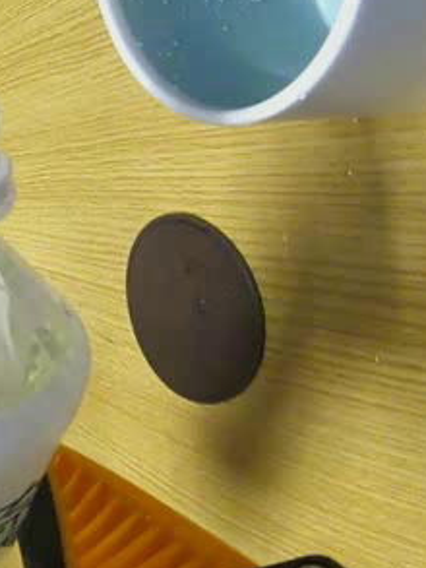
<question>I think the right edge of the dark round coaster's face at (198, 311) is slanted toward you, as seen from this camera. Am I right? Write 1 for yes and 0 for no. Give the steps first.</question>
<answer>Normal (right, down, forward): x=-0.69, y=0.19, z=-0.69
Result: 1</answer>
